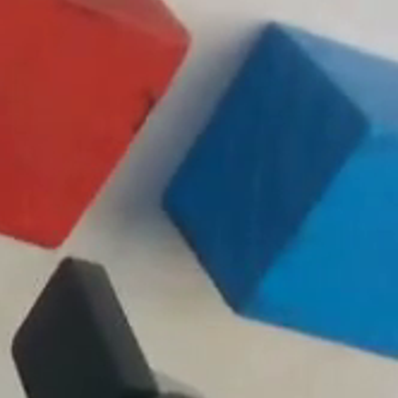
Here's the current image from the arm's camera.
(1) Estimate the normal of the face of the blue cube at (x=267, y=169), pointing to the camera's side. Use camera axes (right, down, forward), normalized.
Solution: [-0.79, -0.25, -0.55]
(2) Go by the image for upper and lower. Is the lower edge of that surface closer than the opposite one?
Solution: Yes
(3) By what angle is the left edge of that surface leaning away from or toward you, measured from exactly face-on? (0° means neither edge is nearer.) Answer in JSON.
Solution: {"direction": "away", "degrees": 53}
